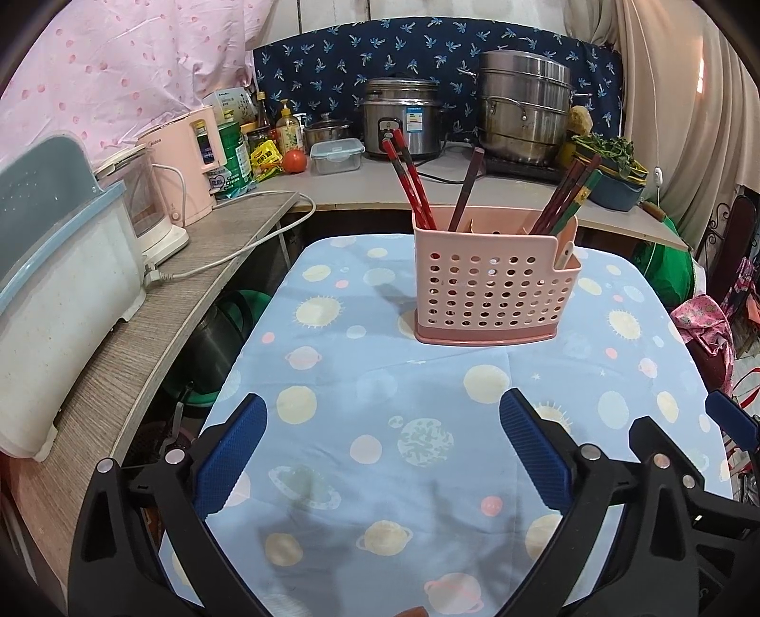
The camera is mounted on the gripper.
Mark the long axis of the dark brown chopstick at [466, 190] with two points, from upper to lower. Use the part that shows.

[480, 147] and [451, 232]

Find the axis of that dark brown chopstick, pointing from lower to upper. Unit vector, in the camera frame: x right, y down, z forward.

x=0.06, y=-0.47, z=-0.88

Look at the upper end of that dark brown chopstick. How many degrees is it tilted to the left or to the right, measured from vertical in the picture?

19 degrees right

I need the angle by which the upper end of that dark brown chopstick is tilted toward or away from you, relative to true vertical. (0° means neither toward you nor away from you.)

17 degrees toward

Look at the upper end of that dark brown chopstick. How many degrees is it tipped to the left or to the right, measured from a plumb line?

13 degrees right

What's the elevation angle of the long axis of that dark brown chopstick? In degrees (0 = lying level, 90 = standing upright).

69 degrees

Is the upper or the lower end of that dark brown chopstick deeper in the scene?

Lower

